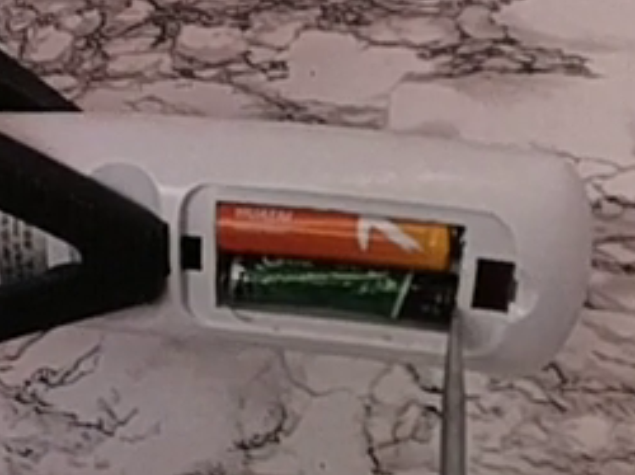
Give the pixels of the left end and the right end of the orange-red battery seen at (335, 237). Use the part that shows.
(215, 226) and (455, 252)
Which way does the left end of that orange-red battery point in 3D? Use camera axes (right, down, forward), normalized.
x=-0.98, y=-0.11, z=0.18
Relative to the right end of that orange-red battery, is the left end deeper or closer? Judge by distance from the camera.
Deeper
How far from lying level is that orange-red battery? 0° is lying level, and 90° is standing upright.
9 deg
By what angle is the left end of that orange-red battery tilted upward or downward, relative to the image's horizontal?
6 deg up
